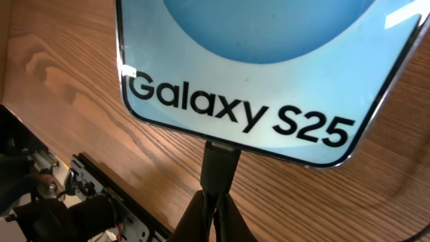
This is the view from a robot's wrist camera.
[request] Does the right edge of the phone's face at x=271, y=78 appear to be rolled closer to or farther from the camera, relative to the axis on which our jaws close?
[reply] closer
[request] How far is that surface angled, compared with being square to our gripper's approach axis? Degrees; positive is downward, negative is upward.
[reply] 0
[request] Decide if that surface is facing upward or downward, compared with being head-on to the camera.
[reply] down
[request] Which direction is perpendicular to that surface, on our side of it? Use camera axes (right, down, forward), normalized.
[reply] (-0.25, 0.40, -0.88)
